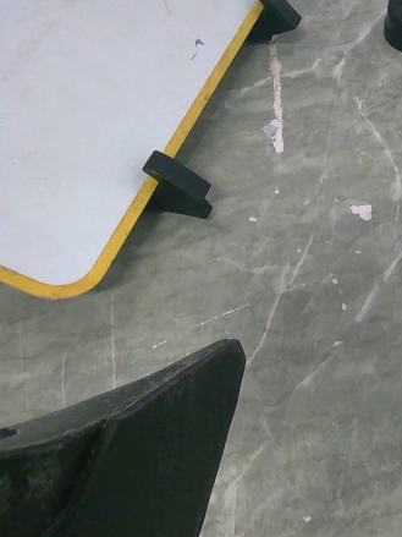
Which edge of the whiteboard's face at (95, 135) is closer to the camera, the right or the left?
the left edge
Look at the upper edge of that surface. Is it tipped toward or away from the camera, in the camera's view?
away from the camera
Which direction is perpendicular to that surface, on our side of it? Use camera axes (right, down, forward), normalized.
x=0.31, y=-0.24, z=-0.92
